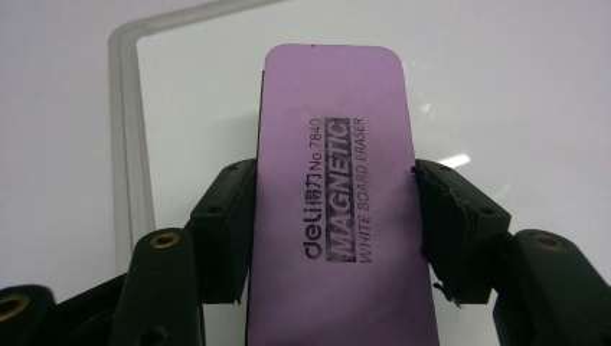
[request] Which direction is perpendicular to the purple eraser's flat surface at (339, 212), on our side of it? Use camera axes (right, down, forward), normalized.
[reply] x=0.03, y=-0.38, z=-0.92
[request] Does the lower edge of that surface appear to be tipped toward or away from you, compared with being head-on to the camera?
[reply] toward
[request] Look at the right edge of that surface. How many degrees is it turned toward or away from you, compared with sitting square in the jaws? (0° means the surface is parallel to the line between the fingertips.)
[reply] 2 degrees away
